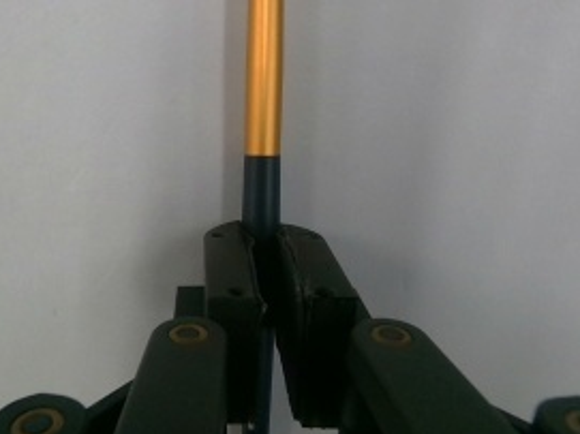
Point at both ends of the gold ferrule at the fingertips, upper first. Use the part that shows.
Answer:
(266, 0) and (261, 155)
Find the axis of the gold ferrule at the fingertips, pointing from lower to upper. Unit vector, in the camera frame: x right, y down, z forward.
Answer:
[0.04, -0.99, -0.16]
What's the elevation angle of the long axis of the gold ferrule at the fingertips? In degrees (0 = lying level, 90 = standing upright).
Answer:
0 degrees.
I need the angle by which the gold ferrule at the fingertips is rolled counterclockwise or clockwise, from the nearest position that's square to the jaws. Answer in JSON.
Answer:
{"direction": "none", "degrees": 0}
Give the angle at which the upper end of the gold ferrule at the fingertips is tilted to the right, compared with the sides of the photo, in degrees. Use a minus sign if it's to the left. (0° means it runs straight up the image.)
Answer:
2
